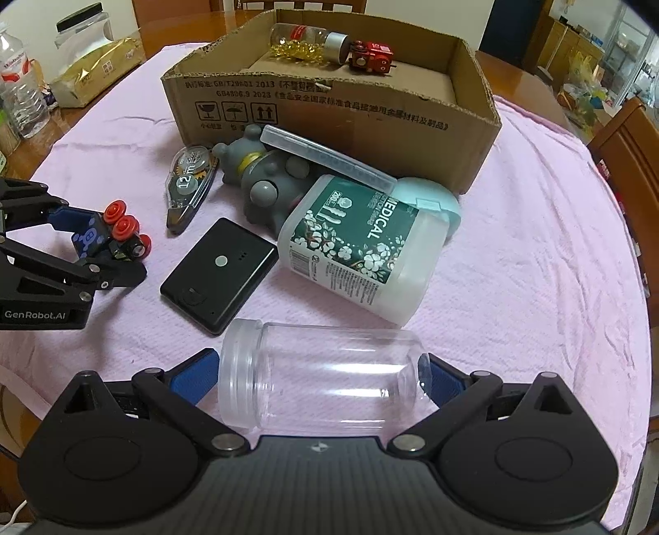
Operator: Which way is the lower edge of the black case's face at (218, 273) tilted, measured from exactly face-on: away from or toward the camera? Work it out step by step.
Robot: Normal (right, down, forward): (0.08, -0.48, -0.88)
Result: Toward the camera
